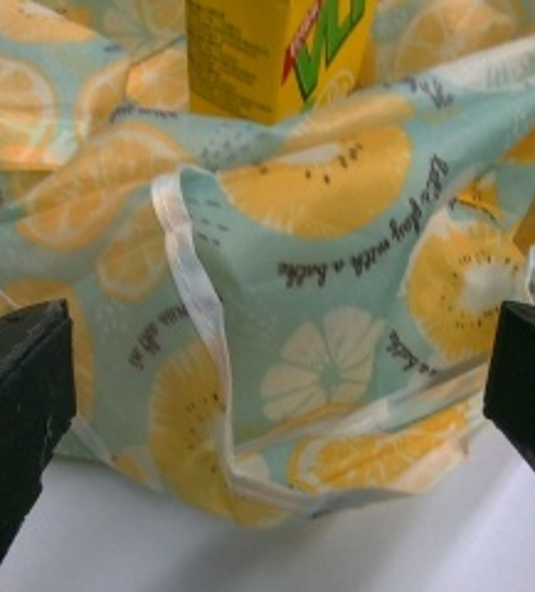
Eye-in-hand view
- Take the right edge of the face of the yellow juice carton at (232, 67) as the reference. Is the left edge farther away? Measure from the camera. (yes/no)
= yes
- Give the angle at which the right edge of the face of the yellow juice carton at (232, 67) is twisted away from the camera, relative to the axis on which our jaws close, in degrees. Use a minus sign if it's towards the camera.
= -36
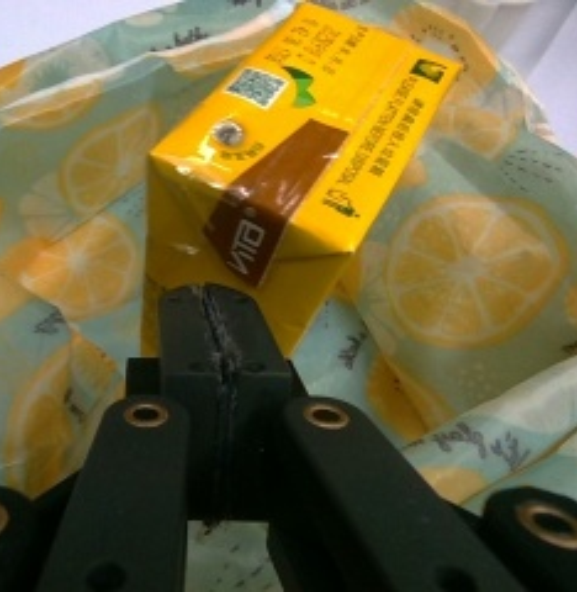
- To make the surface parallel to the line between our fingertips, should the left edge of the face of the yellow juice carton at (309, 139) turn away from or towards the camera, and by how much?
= turn it 2° away from the camera
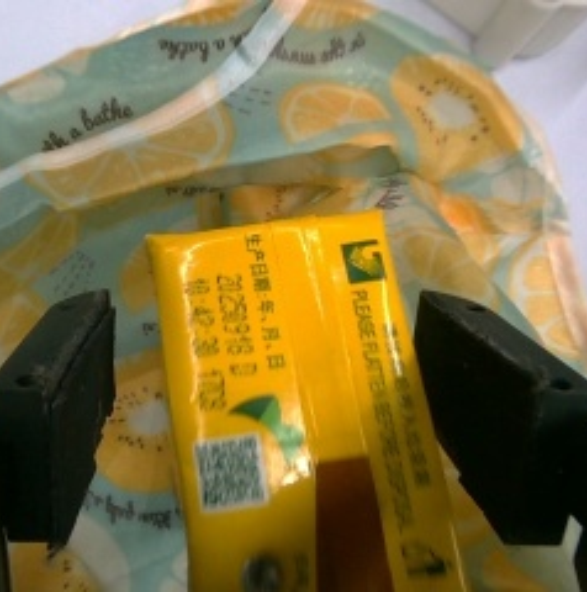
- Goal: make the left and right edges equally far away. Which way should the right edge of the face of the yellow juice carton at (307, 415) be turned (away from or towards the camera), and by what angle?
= turn it 15° towards the camera
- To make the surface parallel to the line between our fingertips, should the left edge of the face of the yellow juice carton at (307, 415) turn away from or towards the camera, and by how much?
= turn it 5° away from the camera
